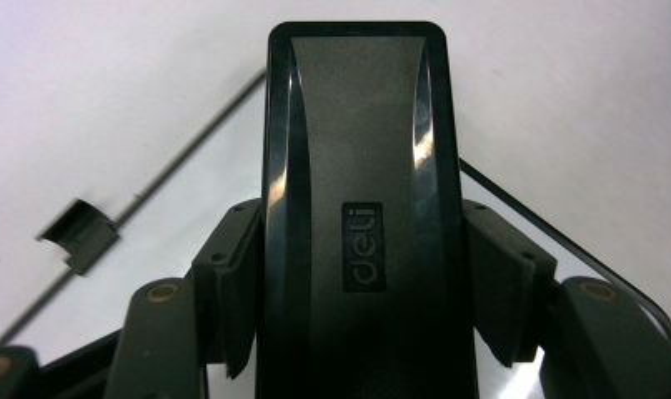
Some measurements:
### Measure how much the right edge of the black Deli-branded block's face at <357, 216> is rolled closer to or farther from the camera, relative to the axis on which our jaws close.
closer to the camera by 1°

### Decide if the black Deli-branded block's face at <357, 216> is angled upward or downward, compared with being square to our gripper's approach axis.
upward

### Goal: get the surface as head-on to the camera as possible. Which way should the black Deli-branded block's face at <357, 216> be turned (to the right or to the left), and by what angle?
turn it to the left by 4°

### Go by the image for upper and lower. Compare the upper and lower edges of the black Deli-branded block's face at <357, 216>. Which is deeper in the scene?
the upper edge

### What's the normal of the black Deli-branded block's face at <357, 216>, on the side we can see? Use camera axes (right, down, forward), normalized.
(0.01, -0.19, -0.98)

